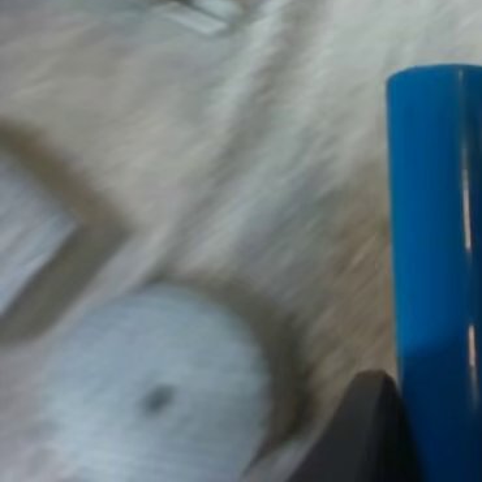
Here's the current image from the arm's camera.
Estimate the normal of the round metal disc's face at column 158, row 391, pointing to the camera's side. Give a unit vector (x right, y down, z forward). (-0.34, 0.09, -0.93)
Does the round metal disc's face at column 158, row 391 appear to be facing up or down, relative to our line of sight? Down
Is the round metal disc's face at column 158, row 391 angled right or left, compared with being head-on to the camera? Left
